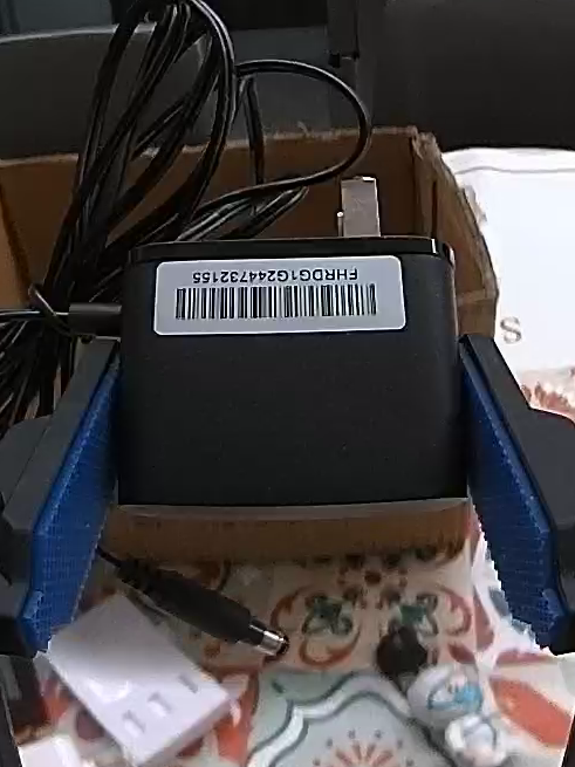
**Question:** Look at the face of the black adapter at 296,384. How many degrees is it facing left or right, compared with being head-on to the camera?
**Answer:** Left by 3 degrees

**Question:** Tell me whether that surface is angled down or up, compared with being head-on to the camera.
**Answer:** Up

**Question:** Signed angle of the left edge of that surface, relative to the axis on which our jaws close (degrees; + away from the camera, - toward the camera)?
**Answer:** 4

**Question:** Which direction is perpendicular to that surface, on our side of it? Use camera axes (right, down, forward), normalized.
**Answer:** x=-0.06, y=-0.19, z=-0.98

